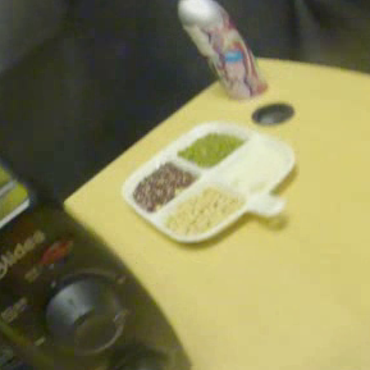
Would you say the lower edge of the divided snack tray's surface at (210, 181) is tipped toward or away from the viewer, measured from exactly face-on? toward
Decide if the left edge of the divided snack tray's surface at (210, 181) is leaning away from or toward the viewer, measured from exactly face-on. away
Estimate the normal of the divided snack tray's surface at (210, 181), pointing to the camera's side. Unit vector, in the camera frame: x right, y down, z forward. (-0.39, -0.71, -0.59)
